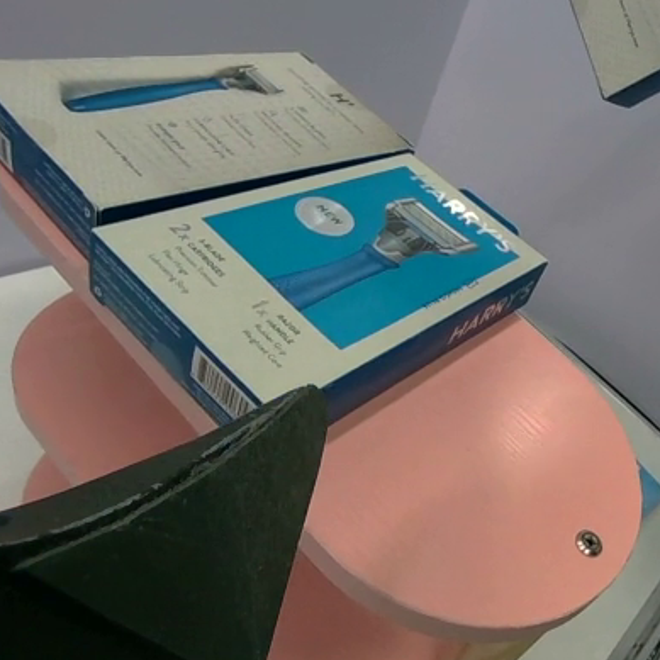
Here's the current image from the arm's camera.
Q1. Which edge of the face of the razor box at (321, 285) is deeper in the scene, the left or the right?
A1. Right

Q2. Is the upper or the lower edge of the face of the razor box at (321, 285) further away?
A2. Upper

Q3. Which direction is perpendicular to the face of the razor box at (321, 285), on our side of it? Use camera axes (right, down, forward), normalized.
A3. [0.22, -0.69, -0.69]

